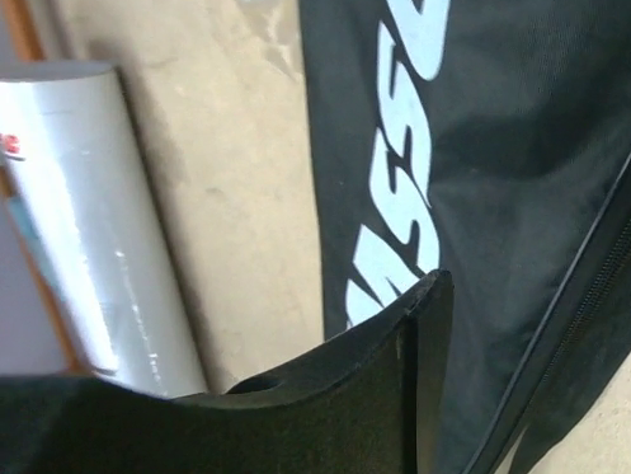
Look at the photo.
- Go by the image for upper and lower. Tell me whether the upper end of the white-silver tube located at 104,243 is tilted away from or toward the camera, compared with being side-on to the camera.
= toward
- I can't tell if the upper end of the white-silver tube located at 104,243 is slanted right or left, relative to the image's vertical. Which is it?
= left
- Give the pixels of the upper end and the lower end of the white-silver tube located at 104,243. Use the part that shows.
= 36,62 and 165,406
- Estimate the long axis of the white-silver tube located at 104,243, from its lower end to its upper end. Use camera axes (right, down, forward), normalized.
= (-0.15, -0.88, -0.45)
